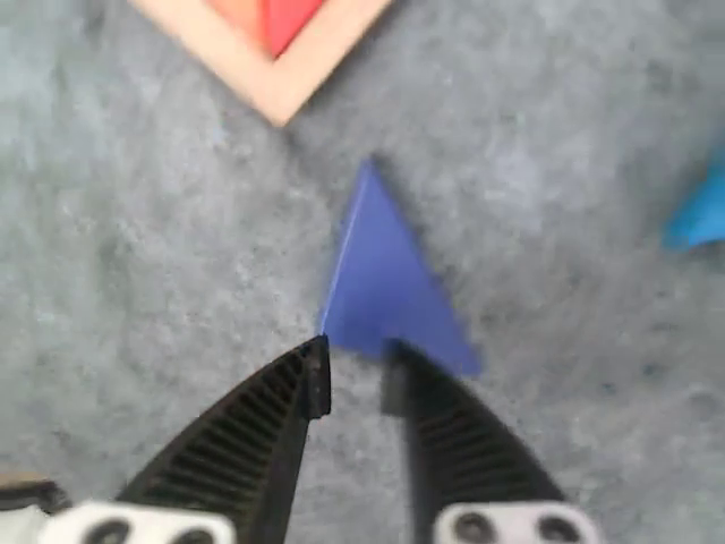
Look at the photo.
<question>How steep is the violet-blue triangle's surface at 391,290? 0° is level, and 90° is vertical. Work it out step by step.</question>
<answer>Normal (right, down, forward): [0.04, 0.45, -0.89]
Up: [0.01, 0.42, -0.91]
Result: 3 degrees</answer>
